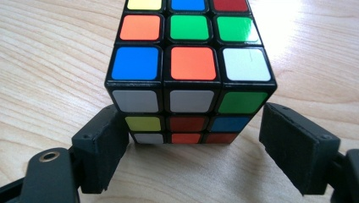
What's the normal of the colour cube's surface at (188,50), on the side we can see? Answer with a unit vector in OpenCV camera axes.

[0.02, -0.48, -0.88]

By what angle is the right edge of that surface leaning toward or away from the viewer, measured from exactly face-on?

5 degrees away from the viewer

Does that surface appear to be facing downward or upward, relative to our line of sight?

Upward

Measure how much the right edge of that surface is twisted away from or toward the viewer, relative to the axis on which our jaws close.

0 degrees

